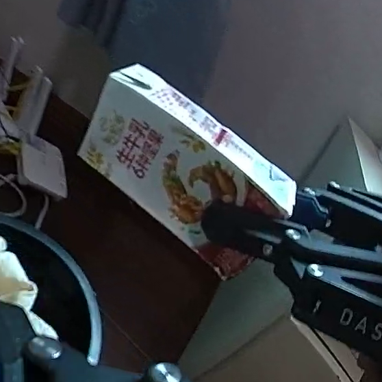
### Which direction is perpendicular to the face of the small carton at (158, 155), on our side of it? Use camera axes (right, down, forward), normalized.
[-0.28, 0.36, -0.89]

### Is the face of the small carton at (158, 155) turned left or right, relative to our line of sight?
Left.

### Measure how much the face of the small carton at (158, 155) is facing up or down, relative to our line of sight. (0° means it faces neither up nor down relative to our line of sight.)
19 deg down.

